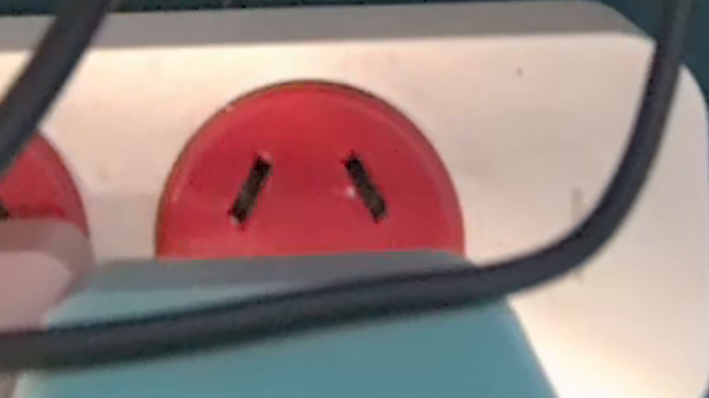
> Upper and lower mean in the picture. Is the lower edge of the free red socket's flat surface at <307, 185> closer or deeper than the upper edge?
Deeper
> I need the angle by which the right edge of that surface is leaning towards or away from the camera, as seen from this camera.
Away by 2°
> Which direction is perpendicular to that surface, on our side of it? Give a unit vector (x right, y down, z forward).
(0.07, 0.21, -0.97)
